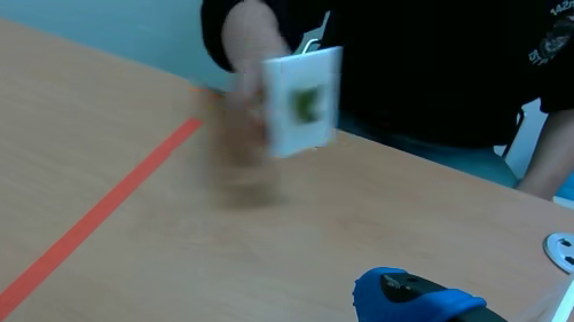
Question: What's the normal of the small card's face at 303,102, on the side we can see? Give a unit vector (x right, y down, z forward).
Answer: (0.57, 0.29, -0.77)

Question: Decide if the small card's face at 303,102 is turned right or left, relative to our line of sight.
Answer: right

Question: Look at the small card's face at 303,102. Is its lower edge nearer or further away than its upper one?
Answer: further away

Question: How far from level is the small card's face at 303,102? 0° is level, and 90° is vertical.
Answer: 72 degrees

